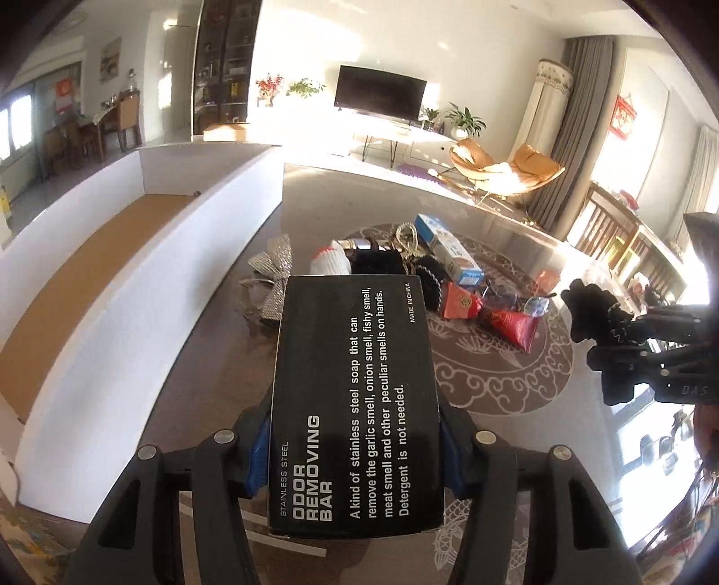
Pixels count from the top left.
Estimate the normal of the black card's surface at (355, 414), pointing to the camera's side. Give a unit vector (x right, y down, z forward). (0.02, -0.59, -0.81)
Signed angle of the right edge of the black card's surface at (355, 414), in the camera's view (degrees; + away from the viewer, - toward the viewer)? 0
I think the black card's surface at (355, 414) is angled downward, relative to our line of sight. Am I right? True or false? false
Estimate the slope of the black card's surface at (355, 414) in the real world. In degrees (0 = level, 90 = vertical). 15 deg
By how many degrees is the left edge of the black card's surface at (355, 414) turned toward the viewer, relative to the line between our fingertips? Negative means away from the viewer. -1
